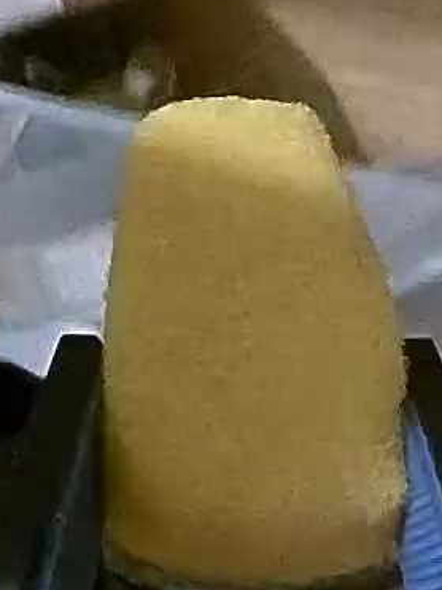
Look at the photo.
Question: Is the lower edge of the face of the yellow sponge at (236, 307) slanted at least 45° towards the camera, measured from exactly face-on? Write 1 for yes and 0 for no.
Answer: 0

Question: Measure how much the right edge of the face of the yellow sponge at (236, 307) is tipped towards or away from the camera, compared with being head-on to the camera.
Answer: 2° away from the camera

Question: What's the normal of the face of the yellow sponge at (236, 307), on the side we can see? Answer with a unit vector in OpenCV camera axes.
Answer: x=0.01, y=-0.56, z=-0.83

